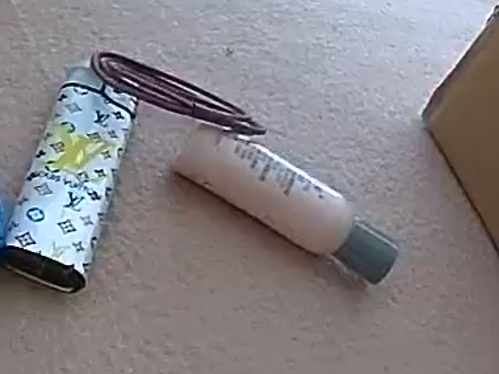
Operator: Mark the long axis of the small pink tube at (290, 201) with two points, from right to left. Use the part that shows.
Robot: (391, 268) and (187, 138)
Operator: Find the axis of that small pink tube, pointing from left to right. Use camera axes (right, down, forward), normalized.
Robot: (0.84, 0.50, 0.18)
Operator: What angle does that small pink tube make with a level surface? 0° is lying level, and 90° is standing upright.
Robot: 3 degrees
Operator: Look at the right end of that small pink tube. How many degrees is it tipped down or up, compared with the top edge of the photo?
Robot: Down by 33 degrees
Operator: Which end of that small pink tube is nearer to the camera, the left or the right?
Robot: Left
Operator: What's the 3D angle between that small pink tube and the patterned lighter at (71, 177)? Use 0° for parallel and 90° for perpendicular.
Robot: 82 degrees
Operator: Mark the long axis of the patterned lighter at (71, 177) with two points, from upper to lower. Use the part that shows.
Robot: (105, 71) and (37, 283)
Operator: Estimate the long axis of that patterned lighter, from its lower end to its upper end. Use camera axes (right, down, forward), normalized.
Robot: (0.08, -0.67, 0.74)
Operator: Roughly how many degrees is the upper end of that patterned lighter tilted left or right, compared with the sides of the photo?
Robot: Right by 18 degrees
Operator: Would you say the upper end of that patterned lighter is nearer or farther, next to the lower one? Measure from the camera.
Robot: Farther
